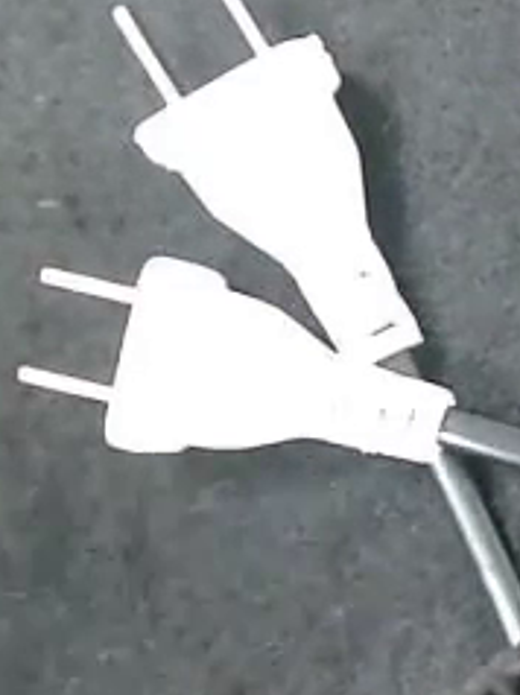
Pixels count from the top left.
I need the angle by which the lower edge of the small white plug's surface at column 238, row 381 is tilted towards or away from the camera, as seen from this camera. 7 degrees away
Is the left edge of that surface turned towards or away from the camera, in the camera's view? away
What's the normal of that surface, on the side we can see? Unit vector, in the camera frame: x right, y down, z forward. [-0.40, 0.09, -0.91]
